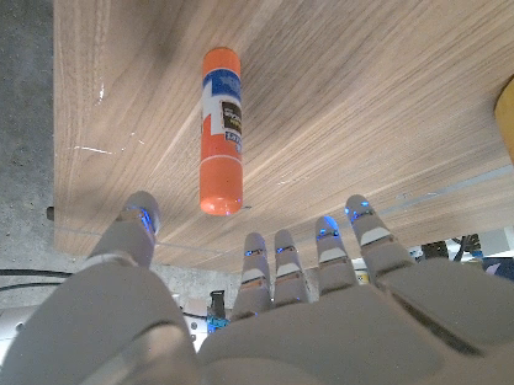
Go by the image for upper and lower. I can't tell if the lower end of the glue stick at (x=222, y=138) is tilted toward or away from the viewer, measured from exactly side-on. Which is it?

toward the viewer

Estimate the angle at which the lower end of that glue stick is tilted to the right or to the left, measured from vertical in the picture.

1° to the left

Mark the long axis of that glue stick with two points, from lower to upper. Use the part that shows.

(x=220, y=214) and (x=224, y=48)

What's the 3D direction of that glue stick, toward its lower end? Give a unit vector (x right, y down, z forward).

x=0.02, y=0.92, z=-0.40

